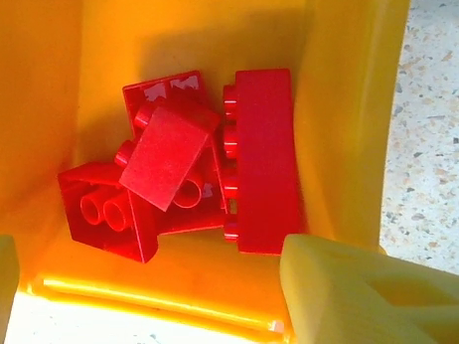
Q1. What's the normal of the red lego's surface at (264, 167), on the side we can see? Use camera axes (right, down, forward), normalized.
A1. x=-0.02, y=-0.09, z=-1.00

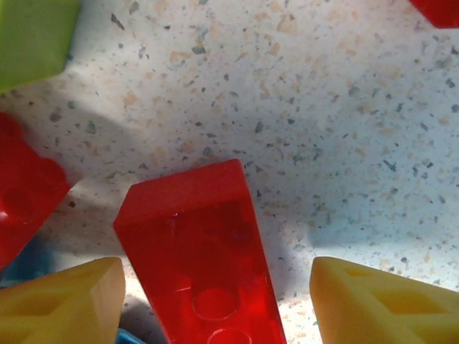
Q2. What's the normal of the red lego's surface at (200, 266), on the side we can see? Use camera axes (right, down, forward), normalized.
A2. x=0.12, y=0.45, z=-0.88

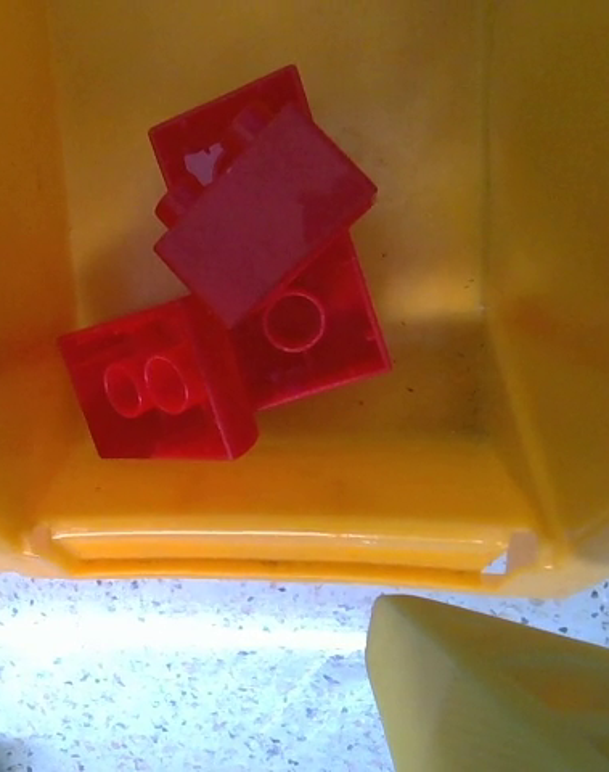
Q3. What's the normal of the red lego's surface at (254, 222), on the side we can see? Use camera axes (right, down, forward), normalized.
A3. x=-0.05, y=0.16, z=-0.99

